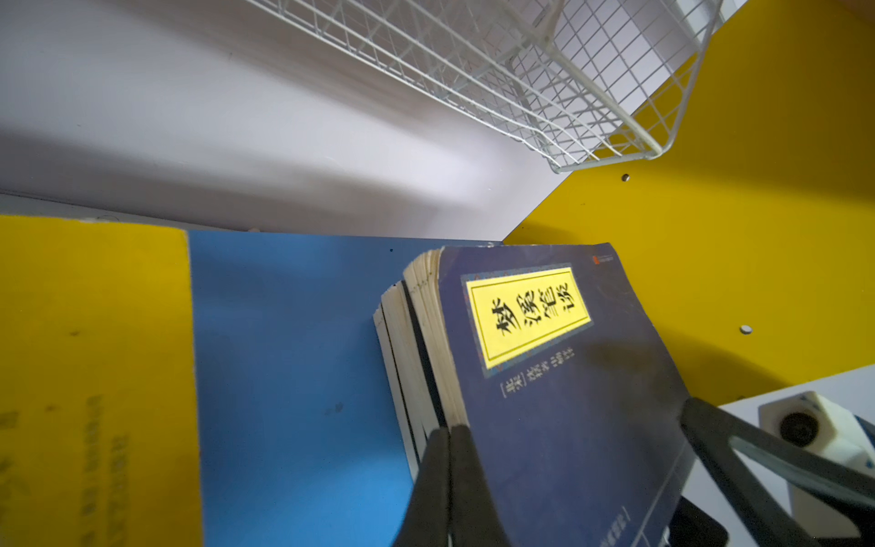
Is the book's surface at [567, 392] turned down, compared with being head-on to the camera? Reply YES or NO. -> NO
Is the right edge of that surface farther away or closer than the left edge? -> farther away
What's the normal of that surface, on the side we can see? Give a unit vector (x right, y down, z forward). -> (0.59, -0.40, -0.70)
